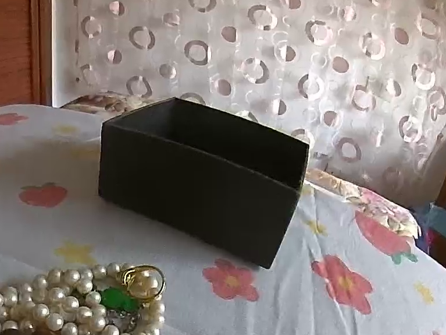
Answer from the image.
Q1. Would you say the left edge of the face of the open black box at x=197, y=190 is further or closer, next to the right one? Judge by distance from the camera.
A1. Further

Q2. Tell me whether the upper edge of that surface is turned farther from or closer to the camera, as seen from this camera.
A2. Closer to the camera

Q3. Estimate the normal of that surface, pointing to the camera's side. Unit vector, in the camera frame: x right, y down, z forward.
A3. [-0.26, 0.29, -0.92]

